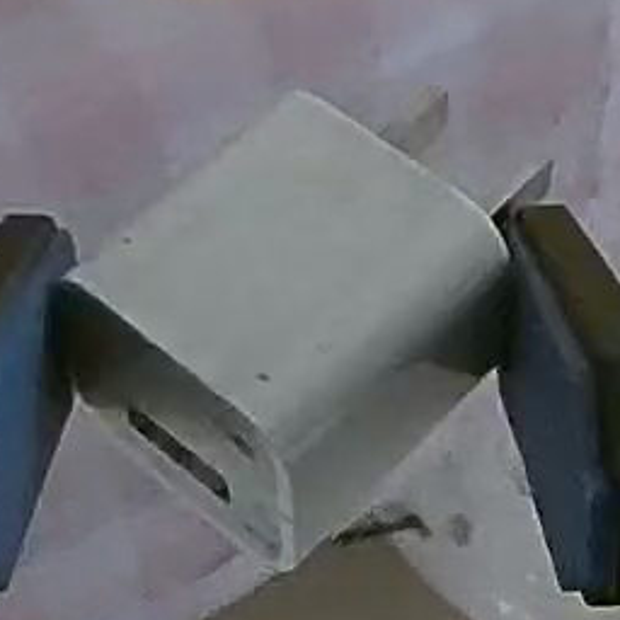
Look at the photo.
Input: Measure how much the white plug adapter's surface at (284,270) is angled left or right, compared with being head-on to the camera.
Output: 2° left.
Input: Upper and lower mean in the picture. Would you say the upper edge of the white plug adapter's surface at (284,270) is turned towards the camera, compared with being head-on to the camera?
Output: No.
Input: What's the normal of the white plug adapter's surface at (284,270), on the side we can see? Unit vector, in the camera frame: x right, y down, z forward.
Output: (-0.02, -0.57, -0.82)
